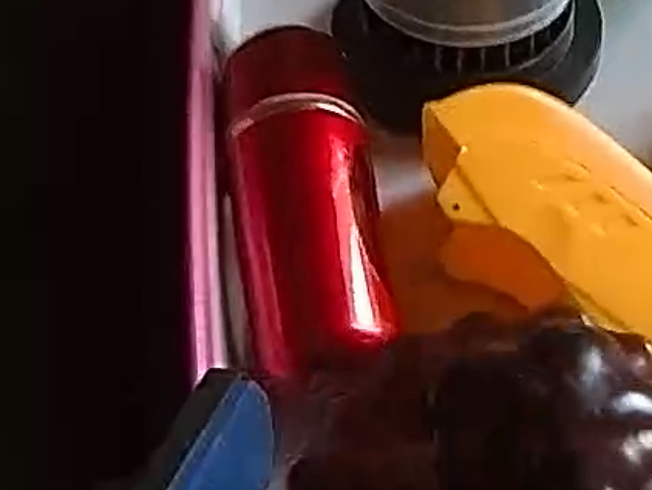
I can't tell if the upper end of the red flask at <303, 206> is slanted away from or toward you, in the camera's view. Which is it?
Away.
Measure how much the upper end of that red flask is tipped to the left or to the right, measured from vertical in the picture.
Left by 8°.
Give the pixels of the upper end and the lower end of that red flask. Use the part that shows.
<281, 27> and <330, 384>
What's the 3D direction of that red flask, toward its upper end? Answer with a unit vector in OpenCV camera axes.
(-0.13, -0.86, 0.49)
